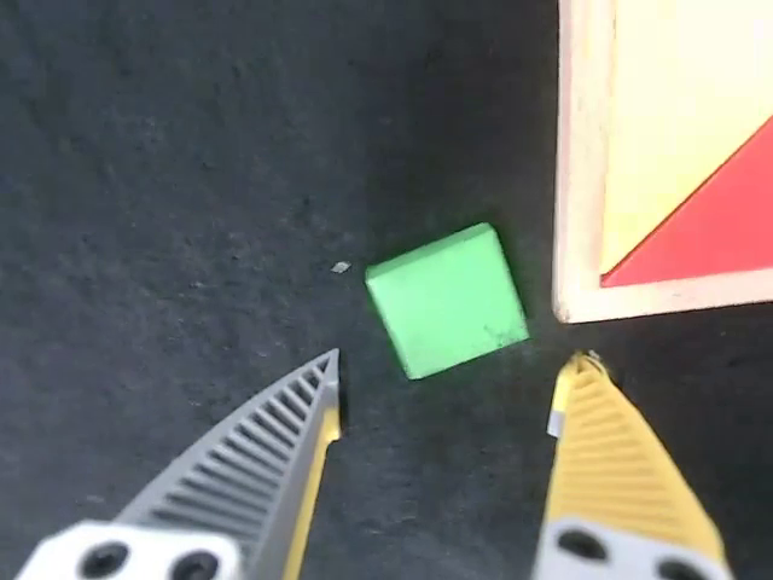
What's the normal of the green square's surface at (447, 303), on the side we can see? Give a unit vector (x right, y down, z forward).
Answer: [0.04, 0.43, -0.90]
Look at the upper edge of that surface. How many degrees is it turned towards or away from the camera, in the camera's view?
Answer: 27 deg towards the camera
